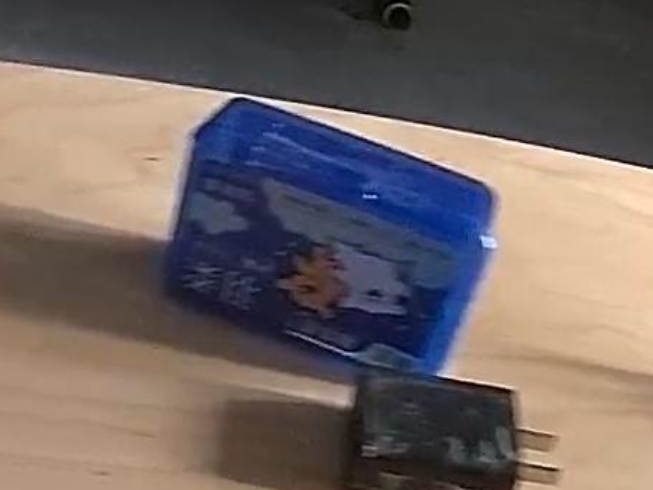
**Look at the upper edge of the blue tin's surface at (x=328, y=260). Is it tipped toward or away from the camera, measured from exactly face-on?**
Toward

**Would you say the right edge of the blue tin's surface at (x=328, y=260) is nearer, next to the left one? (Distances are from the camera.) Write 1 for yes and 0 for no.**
1

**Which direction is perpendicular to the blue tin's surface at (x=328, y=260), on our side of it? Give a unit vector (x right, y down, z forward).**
[-0.25, 0.48, -0.84]

